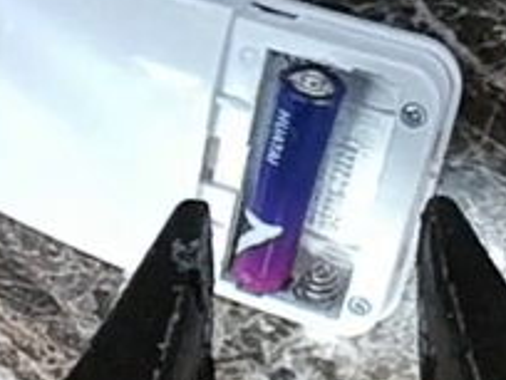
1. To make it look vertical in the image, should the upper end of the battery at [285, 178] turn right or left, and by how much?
turn it left by 15 degrees
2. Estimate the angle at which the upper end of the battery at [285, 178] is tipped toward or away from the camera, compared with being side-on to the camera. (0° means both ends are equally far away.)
toward by 31 degrees
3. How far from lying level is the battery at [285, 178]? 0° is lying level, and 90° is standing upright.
3 degrees
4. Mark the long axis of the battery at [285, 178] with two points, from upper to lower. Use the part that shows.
[314, 64] and [255, 292]
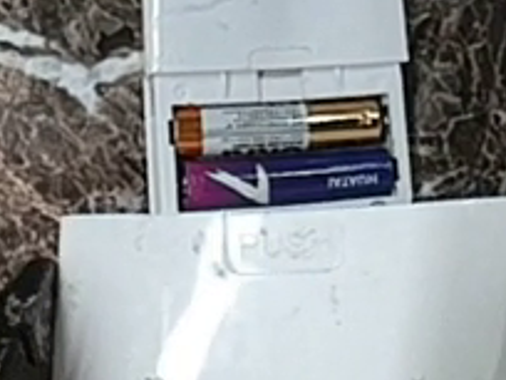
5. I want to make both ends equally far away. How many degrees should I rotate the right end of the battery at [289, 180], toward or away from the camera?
turn it toward the camera by 11 degrees
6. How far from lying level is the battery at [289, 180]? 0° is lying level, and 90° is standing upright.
1 degree
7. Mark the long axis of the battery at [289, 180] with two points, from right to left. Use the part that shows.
[396, 170] and [181, 187]
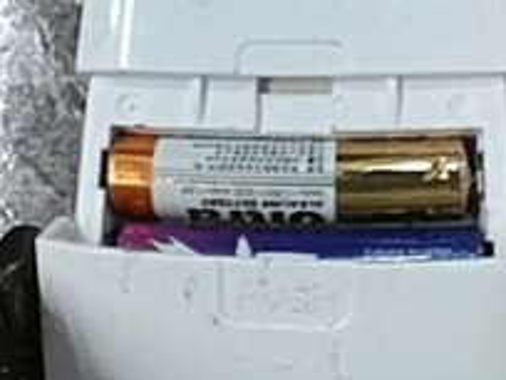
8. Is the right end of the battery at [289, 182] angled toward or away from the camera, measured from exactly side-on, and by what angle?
toward by 3 degrees
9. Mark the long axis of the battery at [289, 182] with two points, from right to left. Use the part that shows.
[472, 180] and [105, 175]
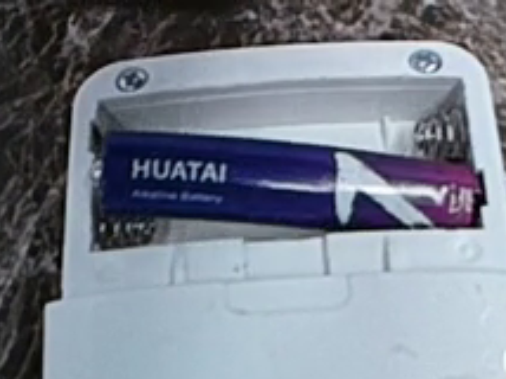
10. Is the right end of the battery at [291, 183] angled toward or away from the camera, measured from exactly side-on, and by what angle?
toward by 2 degrees
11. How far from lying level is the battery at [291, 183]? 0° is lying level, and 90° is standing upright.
4 degrees
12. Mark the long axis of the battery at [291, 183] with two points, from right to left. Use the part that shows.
[482, 207] and [98, 173]
